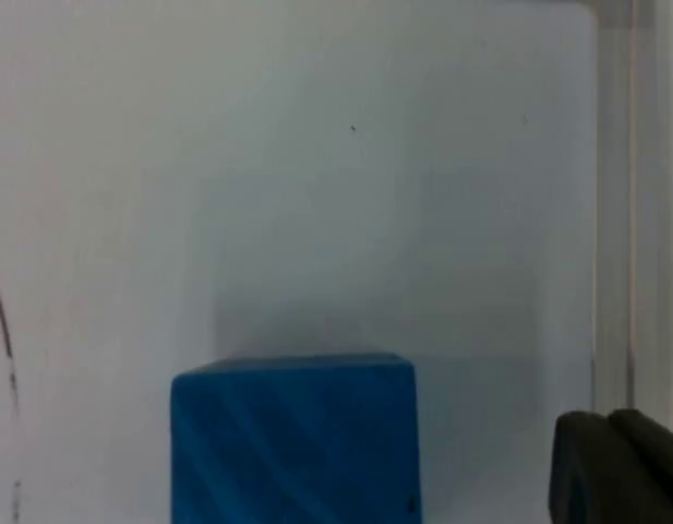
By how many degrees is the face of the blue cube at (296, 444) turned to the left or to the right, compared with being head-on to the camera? 4 degrees to the left
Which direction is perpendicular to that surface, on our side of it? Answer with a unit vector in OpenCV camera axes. [-0.02, -0.12, -0.99]
